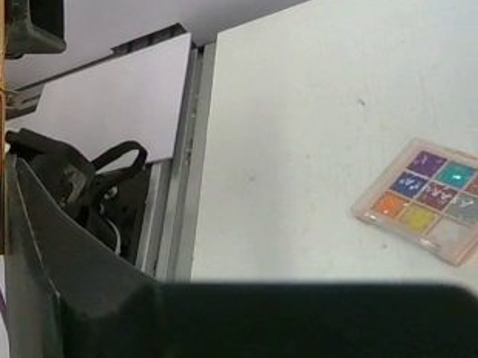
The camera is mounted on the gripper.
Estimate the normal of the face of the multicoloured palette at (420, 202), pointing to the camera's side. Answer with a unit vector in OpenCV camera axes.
[-0.39, -0.58, -0.72]
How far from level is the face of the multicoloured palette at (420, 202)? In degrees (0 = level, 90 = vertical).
1°
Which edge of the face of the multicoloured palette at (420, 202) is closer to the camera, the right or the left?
the right edge
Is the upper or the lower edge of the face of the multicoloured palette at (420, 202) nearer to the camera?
the lower edge
